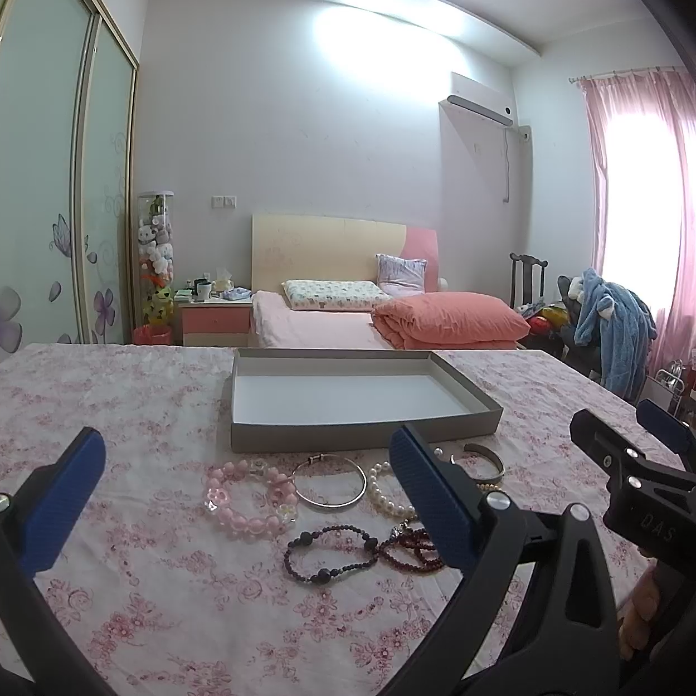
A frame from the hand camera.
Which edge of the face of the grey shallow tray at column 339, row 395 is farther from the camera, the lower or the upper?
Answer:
upper
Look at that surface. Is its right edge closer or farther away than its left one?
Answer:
farther away
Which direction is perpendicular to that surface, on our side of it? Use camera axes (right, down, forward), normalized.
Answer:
(0.12, -0.93, -0.35)
